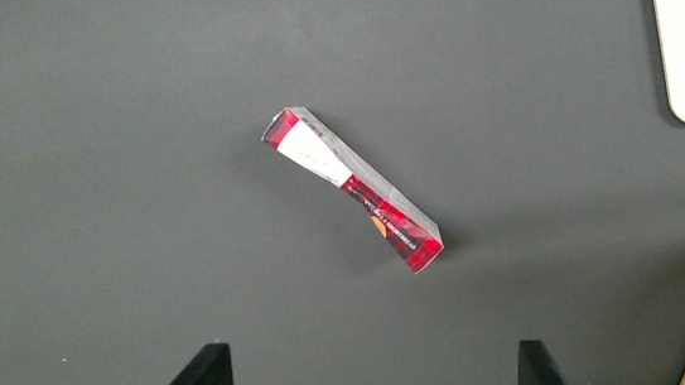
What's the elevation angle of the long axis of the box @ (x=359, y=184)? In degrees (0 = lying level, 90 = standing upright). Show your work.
Ends: right (x=438, y=255); left (x=279, y=111)
Axis, left to right (right, down, forward): x=0.74, y=0.67, z=0.07
Up: x=-0.13, y=0.19, z=-0.97
Result: 2 degrees
